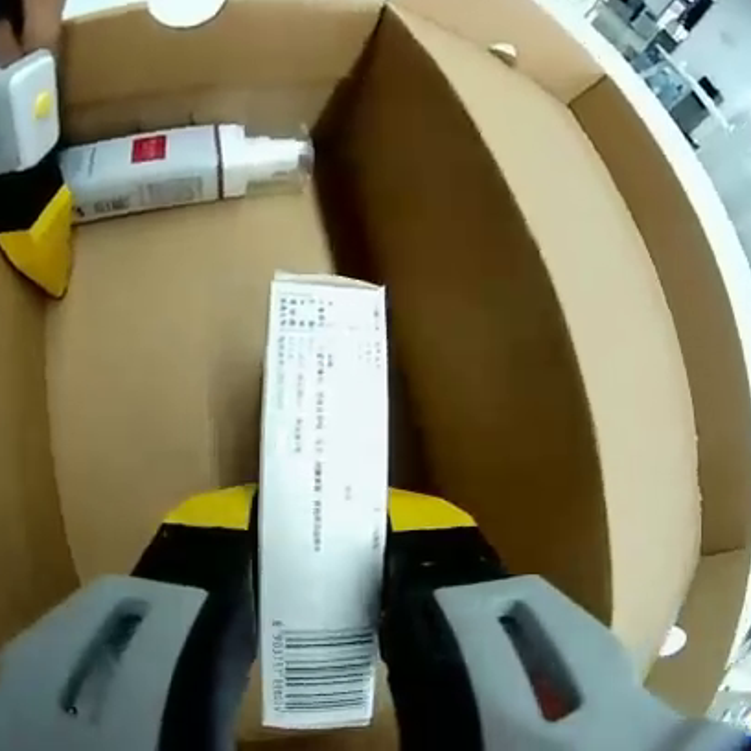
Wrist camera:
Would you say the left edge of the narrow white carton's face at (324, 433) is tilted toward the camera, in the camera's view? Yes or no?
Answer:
yes
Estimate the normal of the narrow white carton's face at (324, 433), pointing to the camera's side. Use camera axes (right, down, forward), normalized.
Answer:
[0.26, -0.14, -0.95]
